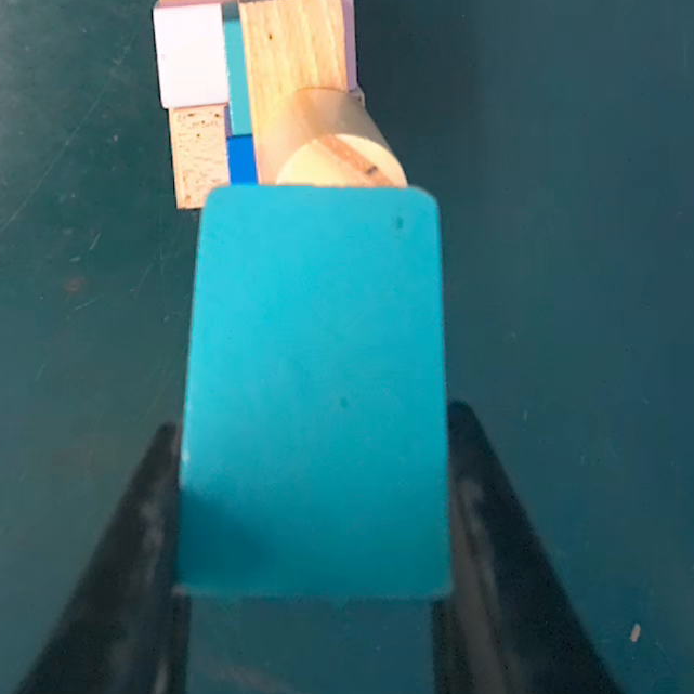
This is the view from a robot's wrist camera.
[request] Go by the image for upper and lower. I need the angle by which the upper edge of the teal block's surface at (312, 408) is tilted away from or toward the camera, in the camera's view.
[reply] Toward the camera by 6°.
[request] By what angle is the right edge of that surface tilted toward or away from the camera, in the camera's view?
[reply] Away from the camera by 3°.
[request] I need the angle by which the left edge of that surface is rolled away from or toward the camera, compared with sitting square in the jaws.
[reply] 0°.
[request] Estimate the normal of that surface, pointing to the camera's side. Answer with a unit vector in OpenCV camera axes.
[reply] (0.10, 0.03, -0.99)
